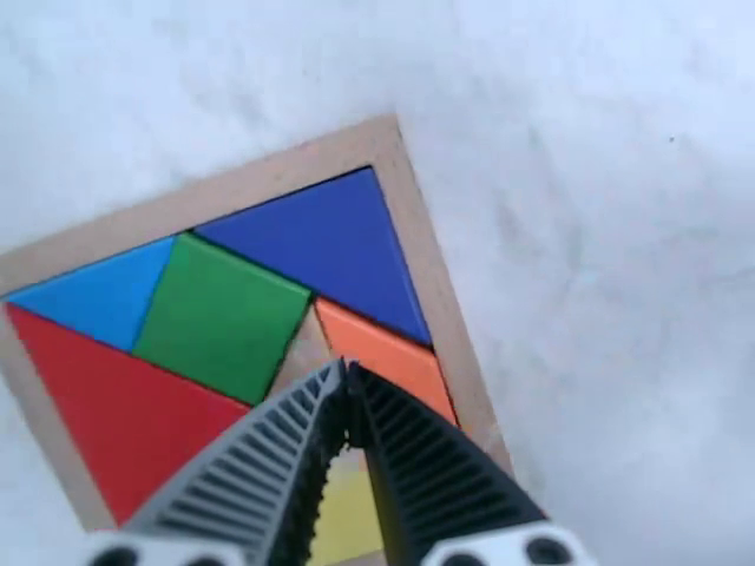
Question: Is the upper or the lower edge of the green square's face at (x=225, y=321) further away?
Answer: Lower

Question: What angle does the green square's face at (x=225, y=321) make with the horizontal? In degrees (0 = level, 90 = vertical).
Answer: 2°

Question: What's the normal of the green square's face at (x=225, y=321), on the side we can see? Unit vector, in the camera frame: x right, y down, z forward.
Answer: x=0.00, y=0.23, z=-0.97

